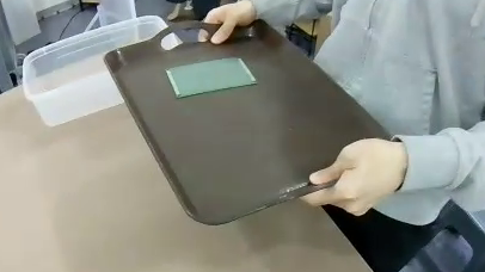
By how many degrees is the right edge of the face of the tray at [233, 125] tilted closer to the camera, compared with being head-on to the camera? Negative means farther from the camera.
-3

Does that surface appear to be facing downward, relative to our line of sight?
No

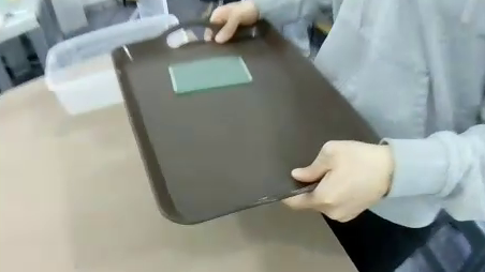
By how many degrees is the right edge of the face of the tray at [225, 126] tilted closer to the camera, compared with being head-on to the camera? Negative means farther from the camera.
0

